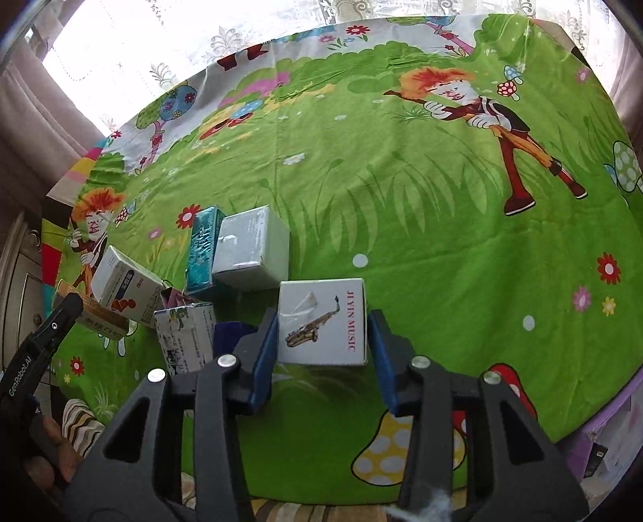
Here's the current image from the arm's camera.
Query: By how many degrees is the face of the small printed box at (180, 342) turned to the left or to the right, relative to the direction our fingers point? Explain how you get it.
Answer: Normal (right, down, forward): (-0.06, -0.10, -0.99)
Fingers: (0.01, -0.30, 0.95)
Result: 3 deg left
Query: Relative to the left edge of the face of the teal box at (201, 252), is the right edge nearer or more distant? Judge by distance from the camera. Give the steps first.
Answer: Normal (right, down, forward): (-0.29, -0.39, -0.88)
Result: Nearer
